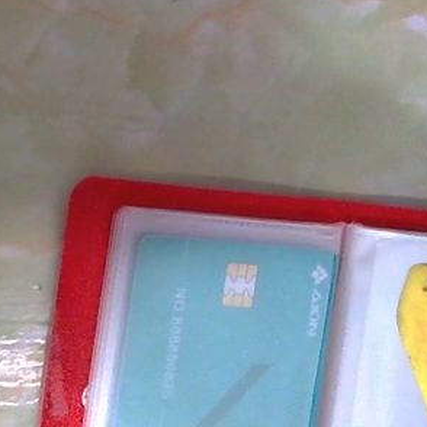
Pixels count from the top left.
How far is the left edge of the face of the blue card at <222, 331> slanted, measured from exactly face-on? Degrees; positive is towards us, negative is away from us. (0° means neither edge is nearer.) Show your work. Normal (right, down, forward): (0.35, 0.21, -0.91)
Result: 23
